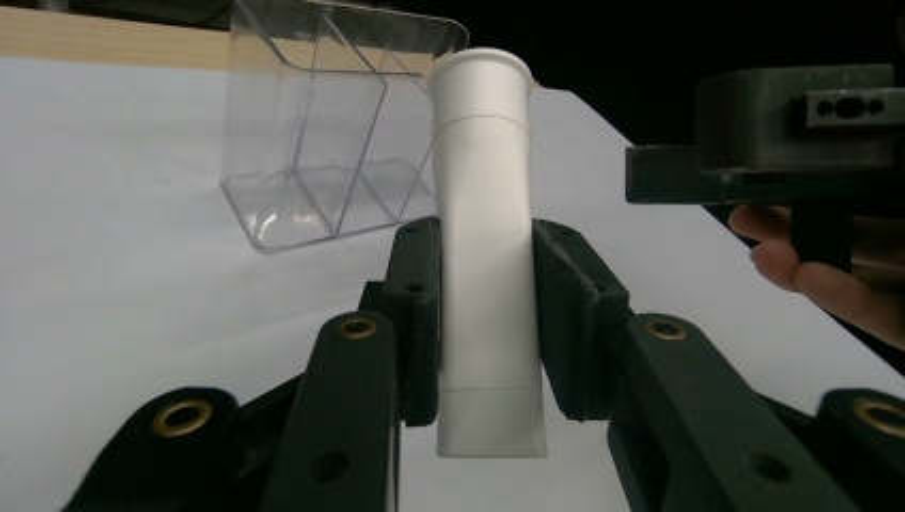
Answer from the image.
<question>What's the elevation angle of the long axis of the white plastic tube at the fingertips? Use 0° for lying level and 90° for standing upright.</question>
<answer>31 deg</answer>
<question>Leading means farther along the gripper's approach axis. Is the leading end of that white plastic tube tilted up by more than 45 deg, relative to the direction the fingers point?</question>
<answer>yes</answer>
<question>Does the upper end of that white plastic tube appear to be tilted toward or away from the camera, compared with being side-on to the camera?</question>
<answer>away from the camera</answer>
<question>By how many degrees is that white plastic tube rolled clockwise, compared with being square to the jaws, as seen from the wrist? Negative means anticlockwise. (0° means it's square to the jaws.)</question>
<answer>-1</answer>
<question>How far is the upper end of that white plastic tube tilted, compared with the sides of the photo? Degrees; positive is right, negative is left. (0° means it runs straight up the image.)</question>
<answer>-2</answer>
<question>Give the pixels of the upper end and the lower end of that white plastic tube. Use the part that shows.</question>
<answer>(483,49) and (496,457)</answer>
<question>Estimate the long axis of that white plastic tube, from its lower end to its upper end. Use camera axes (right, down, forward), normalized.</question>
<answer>(-0.01, -0.98, 0.20)</answer>
